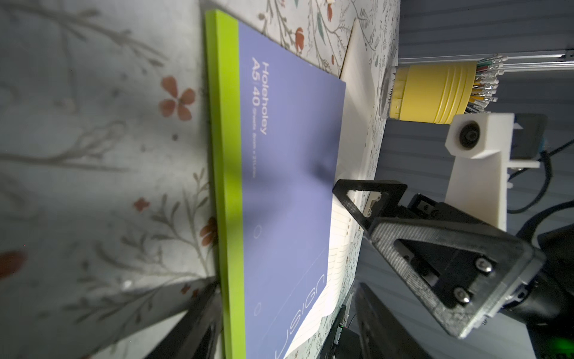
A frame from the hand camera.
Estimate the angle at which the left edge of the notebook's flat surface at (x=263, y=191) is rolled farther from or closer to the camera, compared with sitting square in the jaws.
closer by 59 degrees
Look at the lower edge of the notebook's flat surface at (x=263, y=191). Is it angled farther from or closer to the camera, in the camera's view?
farther
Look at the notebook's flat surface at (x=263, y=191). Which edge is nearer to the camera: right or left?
left
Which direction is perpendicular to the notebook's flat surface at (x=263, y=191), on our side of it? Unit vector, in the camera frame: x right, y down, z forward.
(0.86, 0.19, -0.48)
